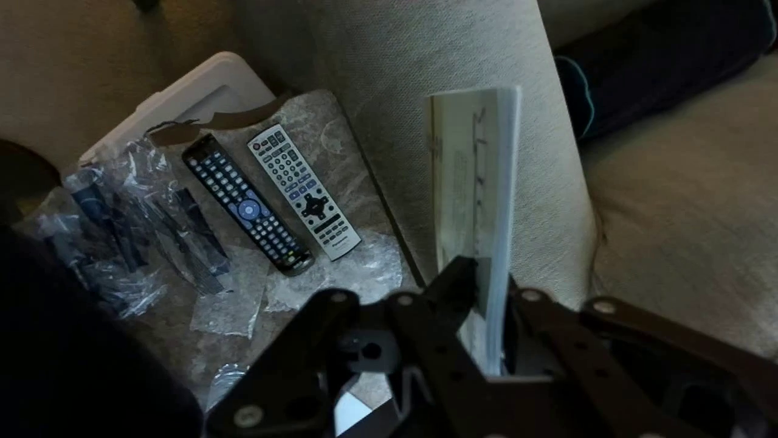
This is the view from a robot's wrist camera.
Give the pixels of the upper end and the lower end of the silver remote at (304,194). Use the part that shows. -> (261,132) and (345,253)
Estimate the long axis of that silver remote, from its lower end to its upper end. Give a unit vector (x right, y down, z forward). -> x=-0.54, y=-0.82, z=-0.19
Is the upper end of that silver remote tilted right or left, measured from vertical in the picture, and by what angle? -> Left by 35°.
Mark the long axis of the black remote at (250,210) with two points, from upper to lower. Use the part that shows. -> (194,142) and (301,272)
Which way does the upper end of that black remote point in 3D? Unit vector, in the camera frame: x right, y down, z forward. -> x=-0.55, y=-0.78, z=-0.30
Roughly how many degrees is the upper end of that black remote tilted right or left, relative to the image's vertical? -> Left by 40°.
